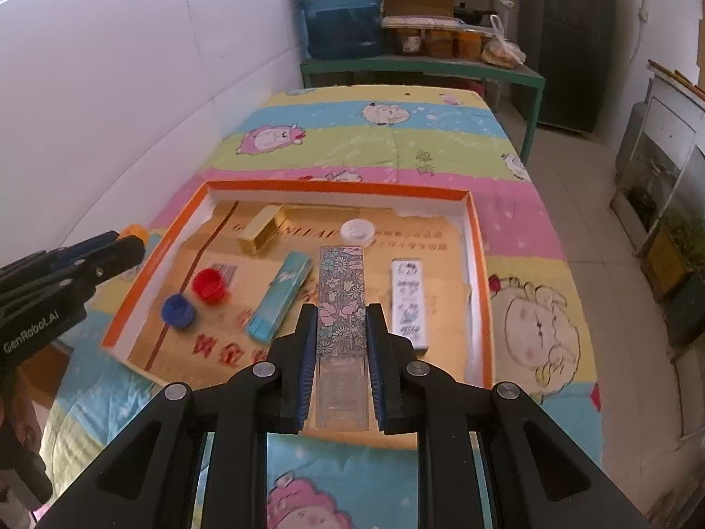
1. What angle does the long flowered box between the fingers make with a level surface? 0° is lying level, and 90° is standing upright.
13 degrees
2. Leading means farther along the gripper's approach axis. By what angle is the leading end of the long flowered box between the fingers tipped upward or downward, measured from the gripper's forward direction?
Up by 44 degrees
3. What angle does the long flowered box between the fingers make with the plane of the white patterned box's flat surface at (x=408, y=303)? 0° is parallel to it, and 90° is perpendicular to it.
10 degrees
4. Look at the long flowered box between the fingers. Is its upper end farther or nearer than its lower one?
Farther
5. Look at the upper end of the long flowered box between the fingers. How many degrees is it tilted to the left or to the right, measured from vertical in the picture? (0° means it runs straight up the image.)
Left by 1 degree
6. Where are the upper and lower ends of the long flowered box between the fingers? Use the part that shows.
(x=341, y=246) and (x=343, y=432)
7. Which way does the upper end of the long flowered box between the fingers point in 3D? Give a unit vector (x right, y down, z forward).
[-0.03, -0.90, 0.44]
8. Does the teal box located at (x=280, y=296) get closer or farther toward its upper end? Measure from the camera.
Farther
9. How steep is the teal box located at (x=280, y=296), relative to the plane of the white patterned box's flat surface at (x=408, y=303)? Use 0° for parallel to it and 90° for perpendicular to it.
1 degree
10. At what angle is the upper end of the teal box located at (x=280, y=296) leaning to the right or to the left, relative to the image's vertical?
Right by 29 degrees
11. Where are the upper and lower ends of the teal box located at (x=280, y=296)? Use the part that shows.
(x=305, y=252) and (x=255, y=340)
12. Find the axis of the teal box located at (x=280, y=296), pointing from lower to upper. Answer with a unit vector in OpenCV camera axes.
[0.36, -0.78, 0.51]
